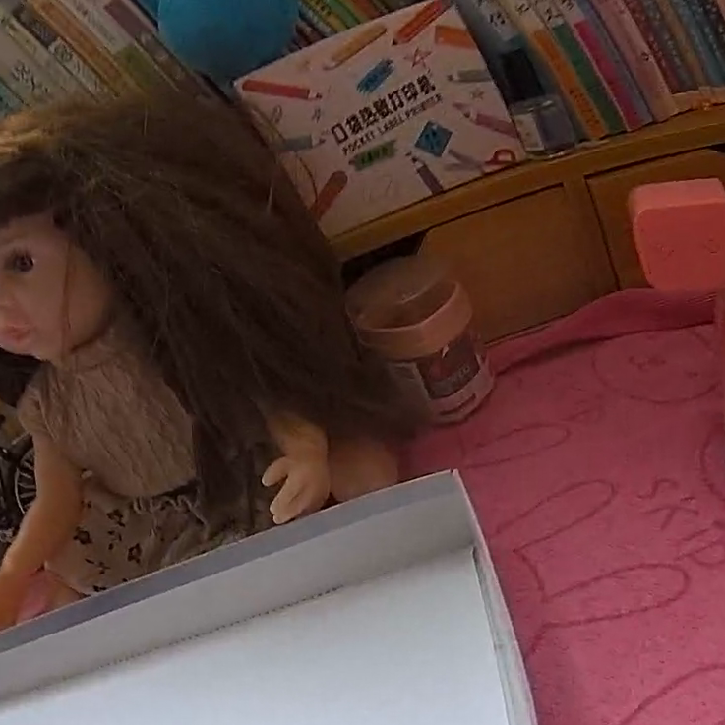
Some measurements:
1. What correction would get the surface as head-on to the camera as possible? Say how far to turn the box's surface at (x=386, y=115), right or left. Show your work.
Normal (right, down, forward): (0.11, 0.31, -0.94)
Result: Turn it left by 8°
